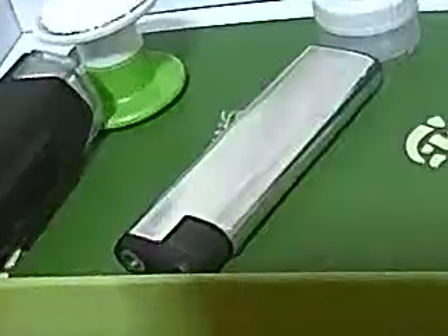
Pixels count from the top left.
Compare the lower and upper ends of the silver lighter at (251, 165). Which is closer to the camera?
Lower
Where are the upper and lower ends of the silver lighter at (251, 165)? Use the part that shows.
(361, 46) and (145, 286)
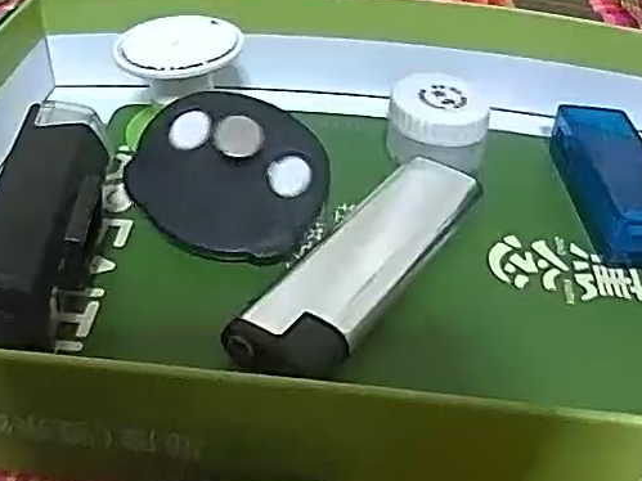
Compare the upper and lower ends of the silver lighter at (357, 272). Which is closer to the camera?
Lower
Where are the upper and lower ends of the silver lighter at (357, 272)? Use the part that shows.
(461, 162) and (253, 383)
